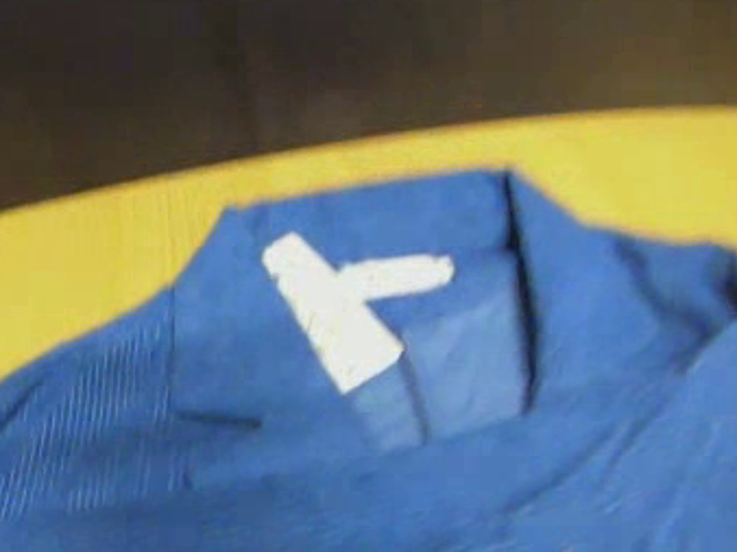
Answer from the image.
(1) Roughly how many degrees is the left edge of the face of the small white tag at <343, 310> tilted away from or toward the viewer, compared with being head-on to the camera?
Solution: Away by 2°
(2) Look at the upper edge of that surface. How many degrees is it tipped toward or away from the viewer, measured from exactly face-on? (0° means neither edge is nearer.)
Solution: Away by 42°
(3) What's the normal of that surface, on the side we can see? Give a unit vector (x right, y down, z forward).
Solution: x=-0.01, y=-0.71, z=-0.70
